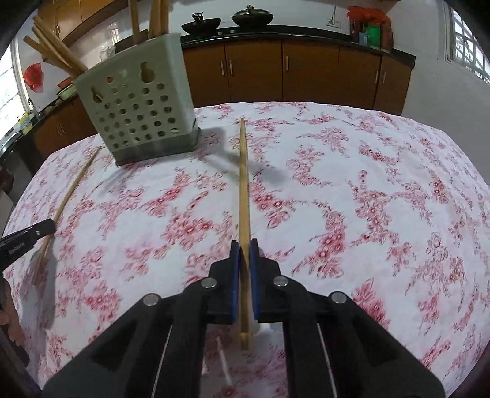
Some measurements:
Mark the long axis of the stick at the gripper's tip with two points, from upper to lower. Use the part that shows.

(242, 117) and (246, 350)

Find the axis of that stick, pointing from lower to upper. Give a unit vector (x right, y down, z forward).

[-0.01, -0.76, 0.65]

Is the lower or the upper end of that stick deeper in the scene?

Upper.

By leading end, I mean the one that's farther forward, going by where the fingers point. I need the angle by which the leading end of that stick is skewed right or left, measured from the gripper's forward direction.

Left by 1 degree.

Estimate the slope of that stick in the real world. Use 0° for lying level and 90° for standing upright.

0 degrees.

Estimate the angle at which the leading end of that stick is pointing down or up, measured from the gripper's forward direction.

Up by 35 degrees.

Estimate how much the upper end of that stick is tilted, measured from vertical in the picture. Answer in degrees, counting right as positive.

-1

